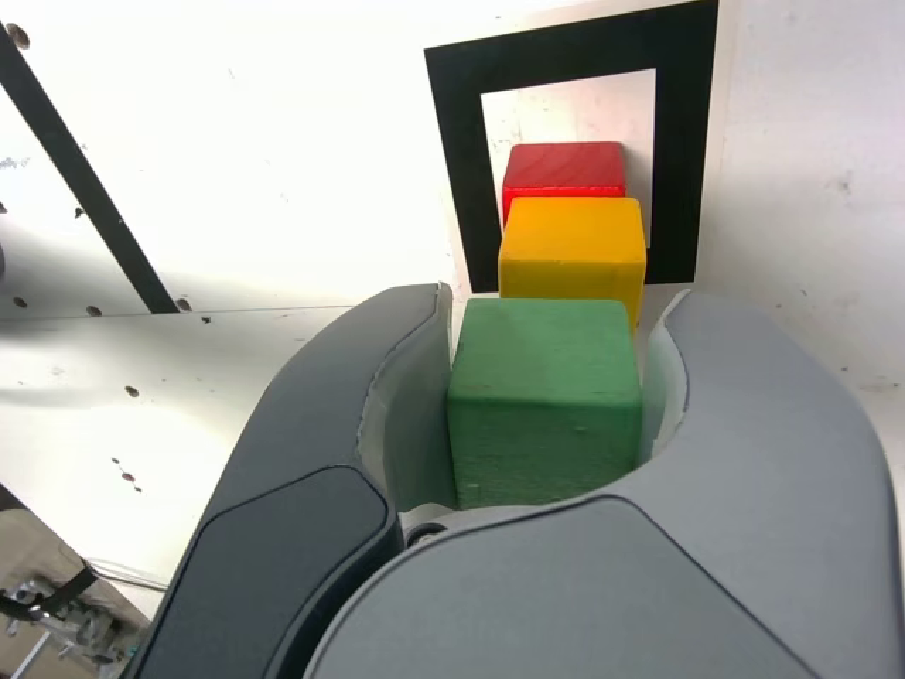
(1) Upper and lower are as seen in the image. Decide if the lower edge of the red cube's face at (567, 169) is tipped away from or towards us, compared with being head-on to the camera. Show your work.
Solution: Normal (right, down, forward): x=-0.12, y=-0.76, z=-0.64
Result: towards us
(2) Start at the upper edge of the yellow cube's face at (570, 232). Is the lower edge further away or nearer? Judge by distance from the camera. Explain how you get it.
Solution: Normal (right, down, forward): x=-0.09, y=-0.75, z=-0.66
Result: nearer
